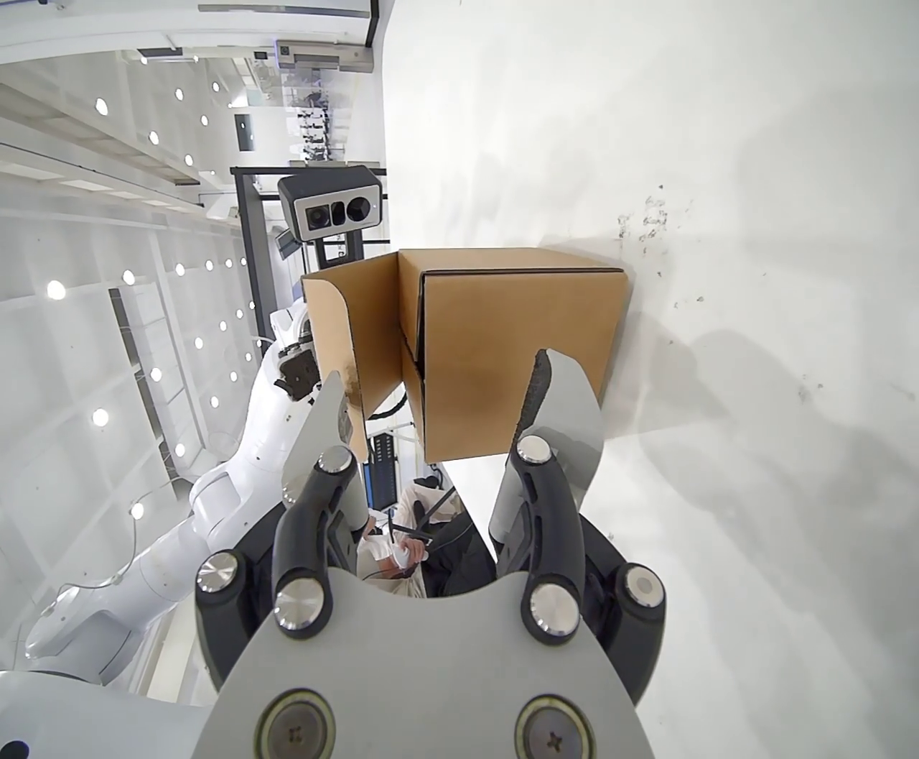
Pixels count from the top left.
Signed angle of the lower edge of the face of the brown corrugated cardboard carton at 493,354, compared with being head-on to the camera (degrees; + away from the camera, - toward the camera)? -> 29
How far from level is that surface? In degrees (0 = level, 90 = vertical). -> 84 degrees.
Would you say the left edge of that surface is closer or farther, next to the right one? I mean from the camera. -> Closer.
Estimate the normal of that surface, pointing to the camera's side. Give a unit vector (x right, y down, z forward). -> (0.22, 0.52, -0.82)
